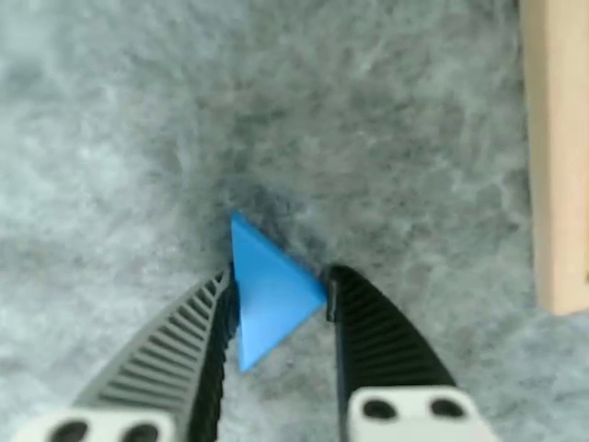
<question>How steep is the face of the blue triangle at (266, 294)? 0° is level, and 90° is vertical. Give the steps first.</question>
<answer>Normal (right, down, forward): (0.08, 0.34, -0.94)
Up: (0.08, 0.40, -0.91)
Result: 4 deg.</answer>
